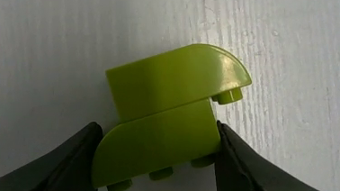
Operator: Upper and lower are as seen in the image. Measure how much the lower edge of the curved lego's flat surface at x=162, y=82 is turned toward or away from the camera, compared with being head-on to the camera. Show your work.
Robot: Normal (right, down, forward): [-0.05, 0.07, -1.00]
Result: 2° away from the camera
